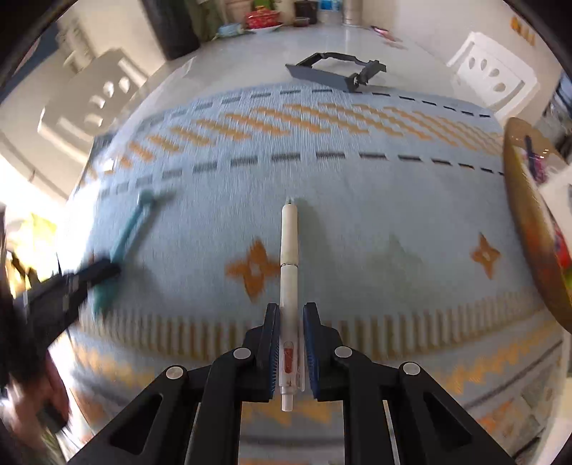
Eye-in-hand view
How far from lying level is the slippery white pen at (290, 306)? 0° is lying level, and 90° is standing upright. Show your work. Ends: upper (288, 199); lower (291, 411)
Axis, lower to upper (right, down, forward): [-0.01, -0.85, 0.53]
Up: [-0.10, -0.42, -0.90]
Result: 7°.
